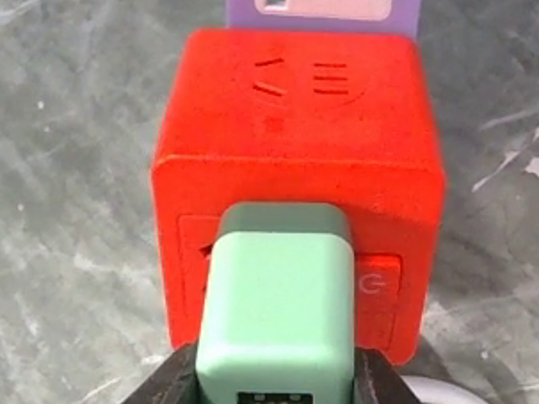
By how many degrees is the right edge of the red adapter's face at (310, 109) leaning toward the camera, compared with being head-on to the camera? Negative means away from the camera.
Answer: -4
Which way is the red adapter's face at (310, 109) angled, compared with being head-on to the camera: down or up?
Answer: up
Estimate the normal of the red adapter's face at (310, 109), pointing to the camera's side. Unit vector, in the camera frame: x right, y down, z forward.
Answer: x=0.00, y=-0.77, z=-0.64
